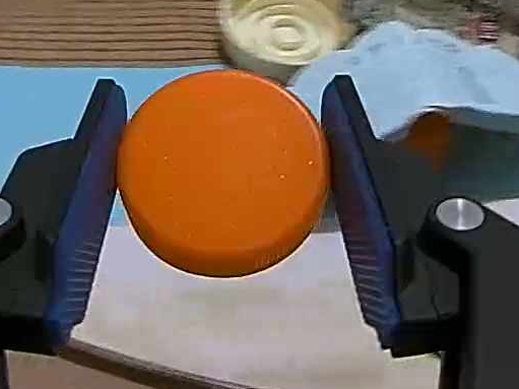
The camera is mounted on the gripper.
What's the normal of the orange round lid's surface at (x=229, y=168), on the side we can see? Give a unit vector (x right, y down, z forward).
x=0.10, y=-0.33, z=-0.94

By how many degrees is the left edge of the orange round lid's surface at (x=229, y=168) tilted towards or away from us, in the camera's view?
3 degrees towards us

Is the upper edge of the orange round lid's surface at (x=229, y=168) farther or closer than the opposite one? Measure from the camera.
Farther

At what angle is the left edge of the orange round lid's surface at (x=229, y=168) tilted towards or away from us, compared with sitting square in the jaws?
2 degrees towards us

